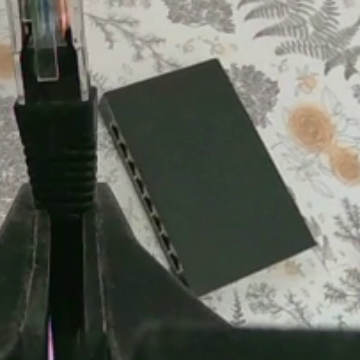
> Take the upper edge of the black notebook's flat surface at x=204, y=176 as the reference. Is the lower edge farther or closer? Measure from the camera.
closer
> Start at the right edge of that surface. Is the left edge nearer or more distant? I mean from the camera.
nearer
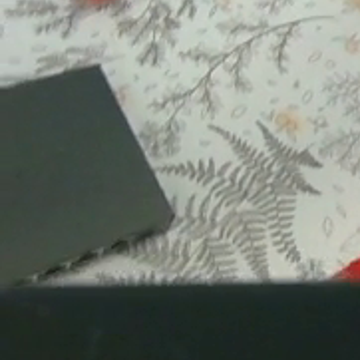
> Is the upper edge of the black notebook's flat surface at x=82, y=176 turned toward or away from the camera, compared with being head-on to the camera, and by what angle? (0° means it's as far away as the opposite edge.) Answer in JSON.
{"direction": "away", "degrees": 21}
